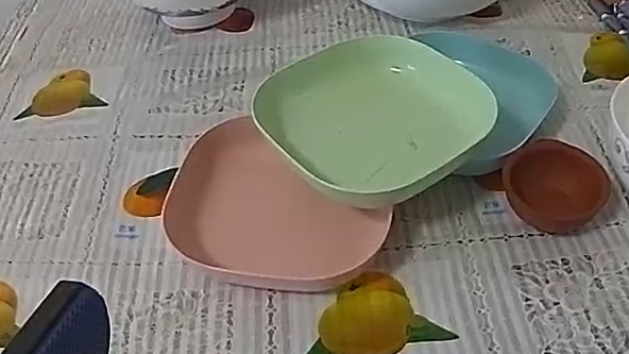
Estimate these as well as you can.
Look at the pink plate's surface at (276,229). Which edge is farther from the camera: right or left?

The left edge

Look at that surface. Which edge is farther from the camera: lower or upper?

The upper edge

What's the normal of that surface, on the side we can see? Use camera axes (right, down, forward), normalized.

x=-0.12, y=-0.66, z=-0.75

